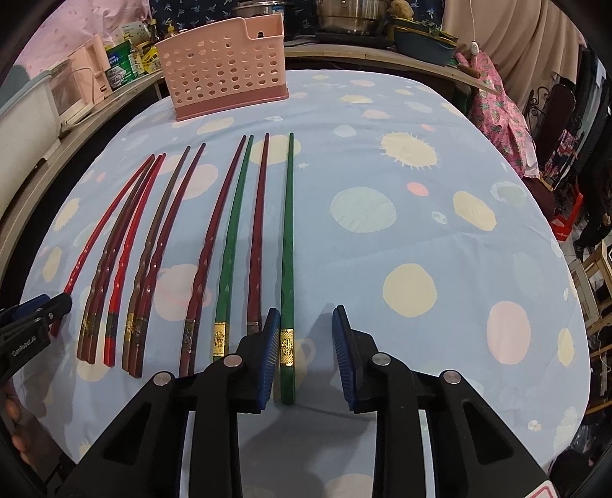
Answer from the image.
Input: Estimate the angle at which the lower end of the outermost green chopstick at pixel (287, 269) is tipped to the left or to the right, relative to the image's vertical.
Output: Left by 1 degree
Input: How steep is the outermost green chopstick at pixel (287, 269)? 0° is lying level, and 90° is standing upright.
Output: 0 degrees
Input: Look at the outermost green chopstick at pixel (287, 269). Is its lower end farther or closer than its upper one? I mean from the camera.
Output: Closer
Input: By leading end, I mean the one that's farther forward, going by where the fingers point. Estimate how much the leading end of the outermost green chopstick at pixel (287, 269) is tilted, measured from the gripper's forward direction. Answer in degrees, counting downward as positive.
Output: -43
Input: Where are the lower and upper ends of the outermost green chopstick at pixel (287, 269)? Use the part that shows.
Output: (287, 405) and (291, 132)
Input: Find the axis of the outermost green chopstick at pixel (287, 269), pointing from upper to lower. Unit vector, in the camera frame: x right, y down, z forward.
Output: x=0.02, y=0.83, z=-0.56
